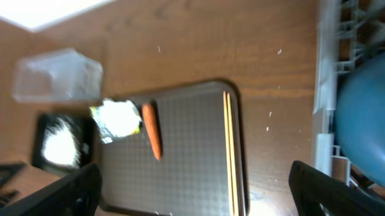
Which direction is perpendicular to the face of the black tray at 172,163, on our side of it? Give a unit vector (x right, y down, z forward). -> x=-0.45, y=-0.11, z=-0.88
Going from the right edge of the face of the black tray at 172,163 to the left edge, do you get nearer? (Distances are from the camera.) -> No.
